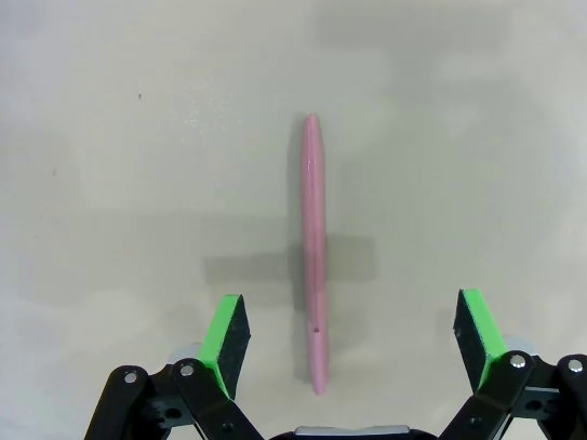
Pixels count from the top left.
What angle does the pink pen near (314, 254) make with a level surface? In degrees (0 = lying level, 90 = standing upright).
2°
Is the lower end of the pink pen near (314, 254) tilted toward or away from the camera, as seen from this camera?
away from the camera
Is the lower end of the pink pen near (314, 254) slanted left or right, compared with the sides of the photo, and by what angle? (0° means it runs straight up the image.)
2° right
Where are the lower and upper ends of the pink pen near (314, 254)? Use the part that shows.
(320, 394) and (312, 115)
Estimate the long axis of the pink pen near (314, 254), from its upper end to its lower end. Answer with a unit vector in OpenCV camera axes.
x=0.04, y=0.94, z=0.33
